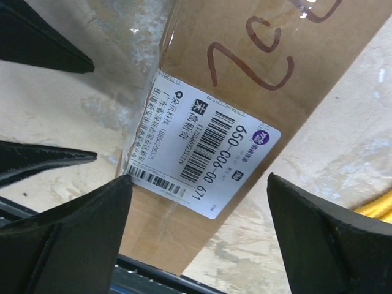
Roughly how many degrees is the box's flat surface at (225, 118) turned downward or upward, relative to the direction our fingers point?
16° upward
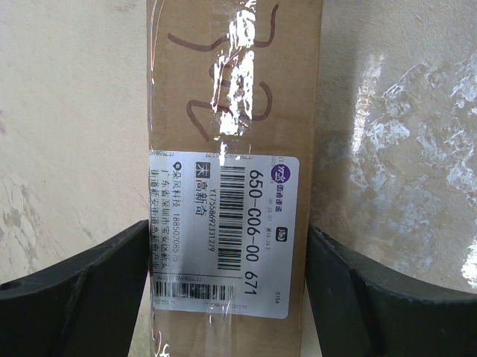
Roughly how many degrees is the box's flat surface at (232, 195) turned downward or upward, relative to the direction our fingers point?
43° upward
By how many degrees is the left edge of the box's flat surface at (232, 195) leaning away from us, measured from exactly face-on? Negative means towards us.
6
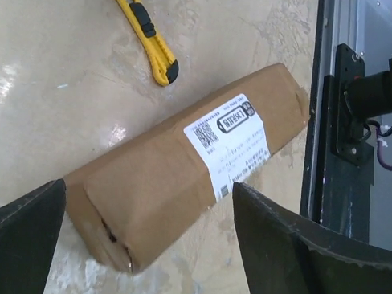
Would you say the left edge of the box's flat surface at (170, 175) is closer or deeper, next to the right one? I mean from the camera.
closer
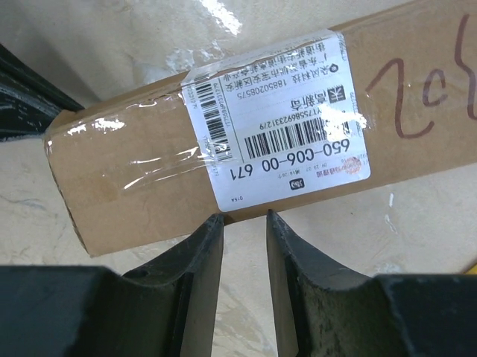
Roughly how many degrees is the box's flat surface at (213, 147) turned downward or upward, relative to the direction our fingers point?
35° upward
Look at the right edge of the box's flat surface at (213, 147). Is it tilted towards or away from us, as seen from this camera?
towards us
